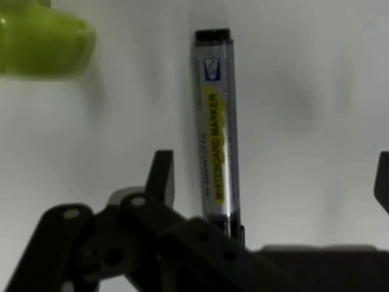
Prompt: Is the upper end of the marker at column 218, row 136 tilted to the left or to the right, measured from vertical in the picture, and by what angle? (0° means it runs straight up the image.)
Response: 2° to the left

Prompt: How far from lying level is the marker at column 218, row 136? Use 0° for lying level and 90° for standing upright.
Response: 0°

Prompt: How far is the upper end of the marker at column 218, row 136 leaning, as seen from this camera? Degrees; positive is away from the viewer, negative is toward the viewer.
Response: -18

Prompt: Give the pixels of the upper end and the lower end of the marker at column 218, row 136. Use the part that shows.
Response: column 214, row 29 and column 221, row 245

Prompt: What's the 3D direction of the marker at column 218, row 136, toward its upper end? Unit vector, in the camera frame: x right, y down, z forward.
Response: [-0.05, -0.95, -0.31]

